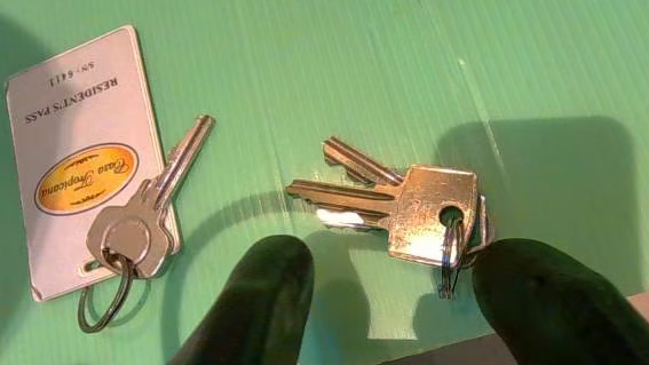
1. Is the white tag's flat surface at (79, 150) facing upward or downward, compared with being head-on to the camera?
Up
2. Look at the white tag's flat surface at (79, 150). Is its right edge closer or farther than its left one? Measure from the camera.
Closer
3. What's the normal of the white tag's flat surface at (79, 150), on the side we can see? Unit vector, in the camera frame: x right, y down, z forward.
[-0.28, -0.29, -0.92]
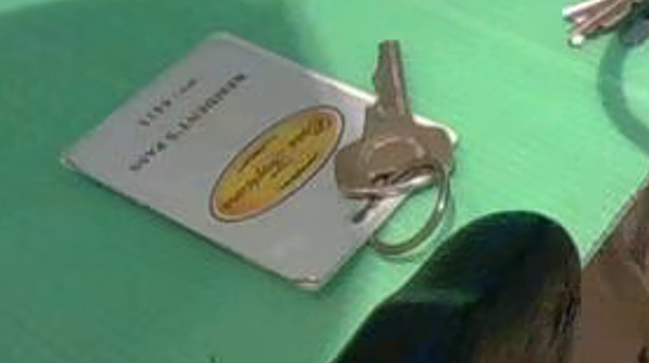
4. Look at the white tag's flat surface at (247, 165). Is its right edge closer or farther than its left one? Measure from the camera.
Closer
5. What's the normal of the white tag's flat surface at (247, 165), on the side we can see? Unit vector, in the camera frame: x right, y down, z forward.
[-0.30, -0.58, -0.75]
